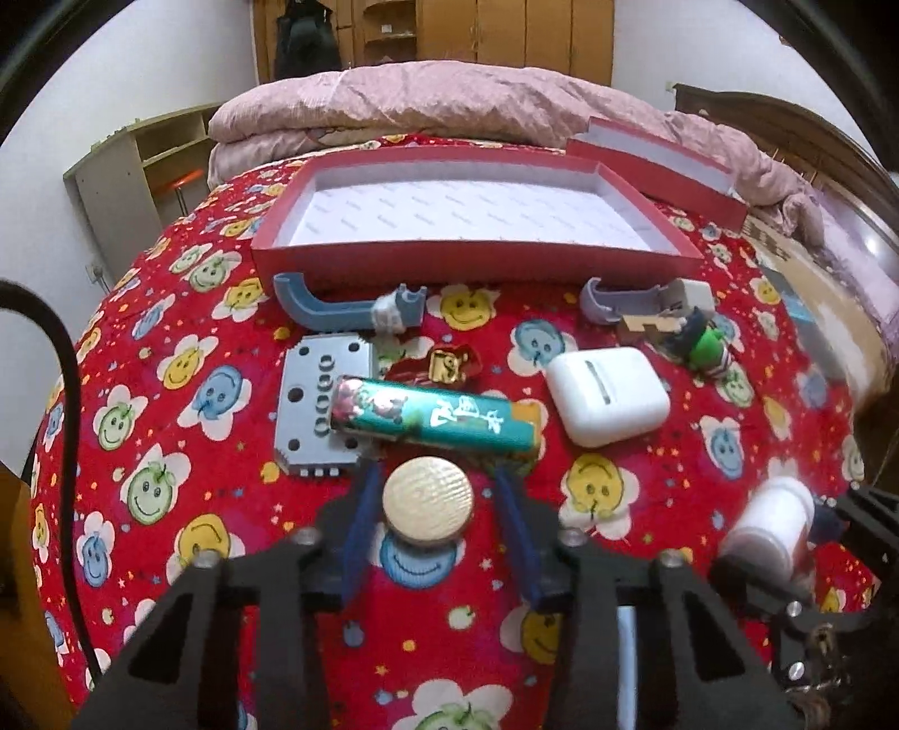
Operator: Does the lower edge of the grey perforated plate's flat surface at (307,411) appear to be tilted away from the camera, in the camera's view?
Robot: no
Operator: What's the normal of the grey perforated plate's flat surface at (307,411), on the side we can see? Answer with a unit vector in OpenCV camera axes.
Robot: x=0.06, y=-0.57, z=-0.82
